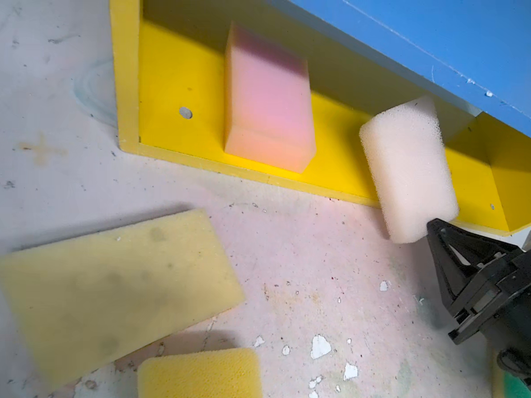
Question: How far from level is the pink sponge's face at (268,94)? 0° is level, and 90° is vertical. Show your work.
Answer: Normal (right, down, forward): (0.32, -0.50, -0.80)
Up: (0.36, -0.50, -0.79)
Result: 2 degrees

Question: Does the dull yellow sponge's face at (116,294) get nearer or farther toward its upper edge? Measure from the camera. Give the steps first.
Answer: Normal (right, down, forward): (0.35, -0.49, -0.79)
Result: farther

